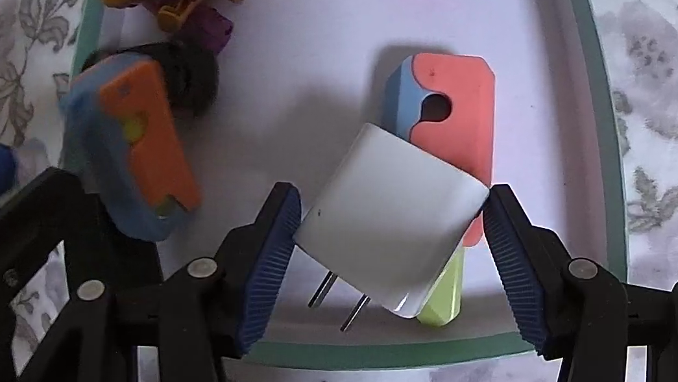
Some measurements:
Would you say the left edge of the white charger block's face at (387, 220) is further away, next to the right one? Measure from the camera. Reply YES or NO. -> YES
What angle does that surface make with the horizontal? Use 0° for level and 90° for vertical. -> 13 degrees
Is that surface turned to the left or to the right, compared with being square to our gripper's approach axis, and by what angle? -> 12 degrees left
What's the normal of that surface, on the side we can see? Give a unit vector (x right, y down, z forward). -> (-0.26, -0.19, -0.95)
